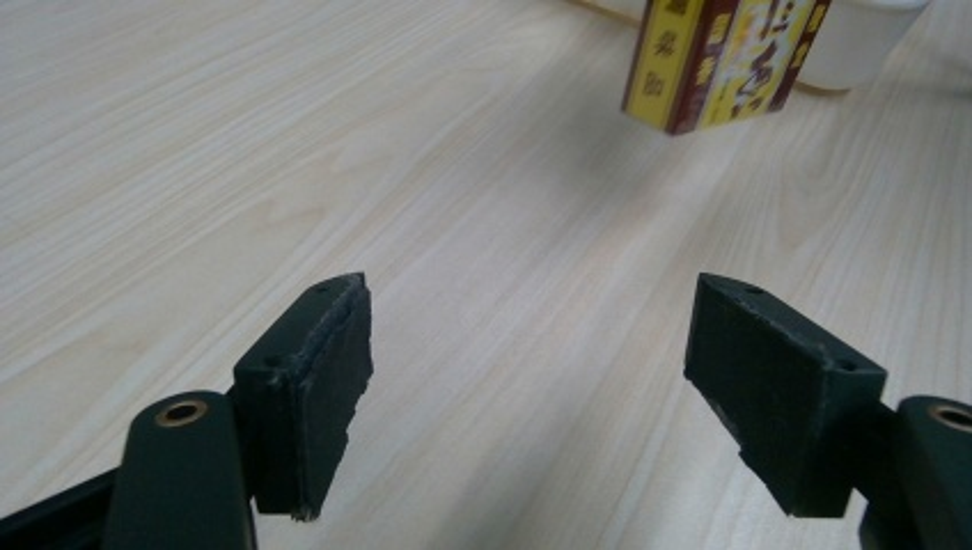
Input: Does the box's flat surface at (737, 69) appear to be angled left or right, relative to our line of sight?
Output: right
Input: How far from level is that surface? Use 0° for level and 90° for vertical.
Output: 74 degrees
